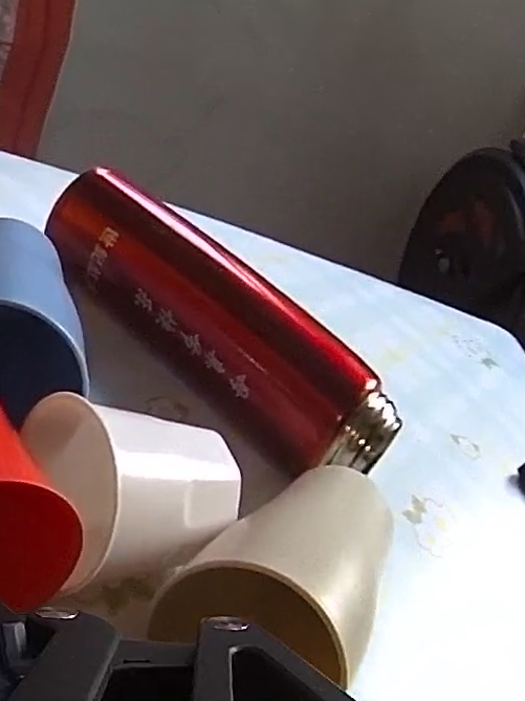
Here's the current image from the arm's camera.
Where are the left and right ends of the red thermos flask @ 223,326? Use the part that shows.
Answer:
57,201 and 376,462
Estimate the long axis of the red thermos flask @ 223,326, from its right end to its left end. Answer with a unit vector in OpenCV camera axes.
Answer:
x=-0.76, y=-0.59, z=0.26
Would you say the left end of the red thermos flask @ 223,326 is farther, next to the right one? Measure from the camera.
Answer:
yes
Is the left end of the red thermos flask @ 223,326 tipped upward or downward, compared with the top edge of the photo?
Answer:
up
